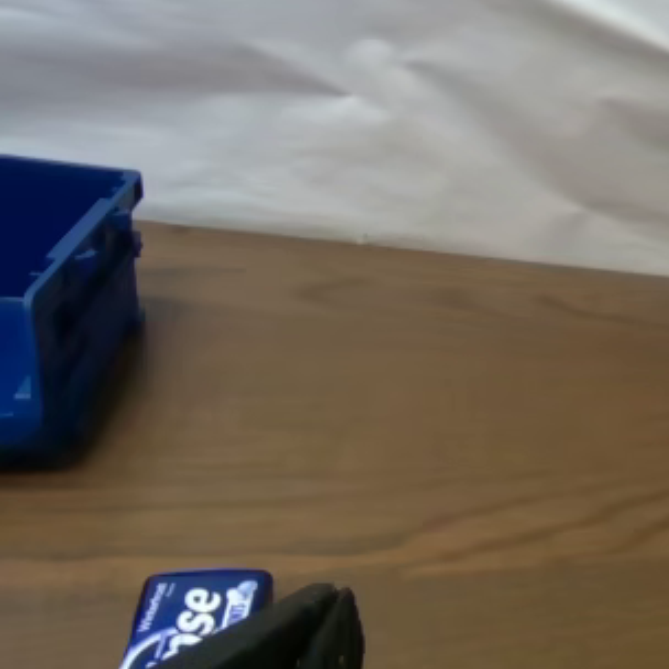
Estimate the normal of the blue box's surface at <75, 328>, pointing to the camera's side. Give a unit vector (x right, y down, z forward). x=1.00, y=0.07, z=-0.03
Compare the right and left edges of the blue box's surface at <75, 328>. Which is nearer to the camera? the left edge
